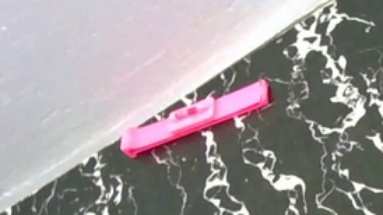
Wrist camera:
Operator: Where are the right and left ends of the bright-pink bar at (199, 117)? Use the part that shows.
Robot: (271, 89) and (120, 147)
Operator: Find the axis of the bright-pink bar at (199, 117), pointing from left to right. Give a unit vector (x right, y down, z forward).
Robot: [0.80, -0.36, -0.48]
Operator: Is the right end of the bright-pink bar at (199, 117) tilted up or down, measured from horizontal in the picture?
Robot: up
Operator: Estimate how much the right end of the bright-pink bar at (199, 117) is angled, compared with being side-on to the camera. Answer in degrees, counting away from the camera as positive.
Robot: -29
